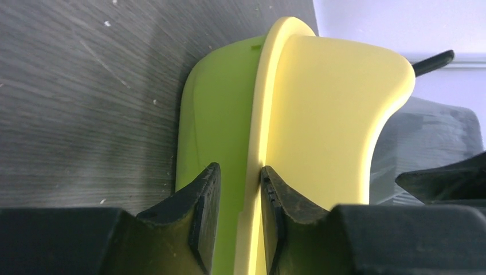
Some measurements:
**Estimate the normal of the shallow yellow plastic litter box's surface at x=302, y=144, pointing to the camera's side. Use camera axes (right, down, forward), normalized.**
(-0.16, -0.10, -0.98)

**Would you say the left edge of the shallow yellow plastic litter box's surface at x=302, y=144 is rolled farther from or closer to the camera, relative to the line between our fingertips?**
farther

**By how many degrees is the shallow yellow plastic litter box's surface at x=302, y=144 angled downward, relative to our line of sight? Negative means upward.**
-4

